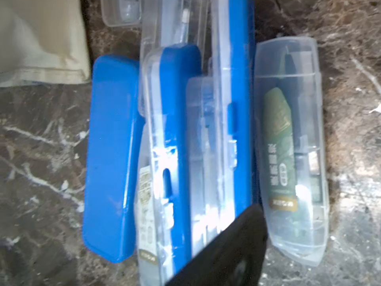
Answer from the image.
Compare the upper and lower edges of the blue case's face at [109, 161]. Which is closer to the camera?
the upper edge

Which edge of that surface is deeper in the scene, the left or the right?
the left edge

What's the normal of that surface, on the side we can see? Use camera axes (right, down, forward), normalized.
x=-0.73, y=0.25, z=-0.63

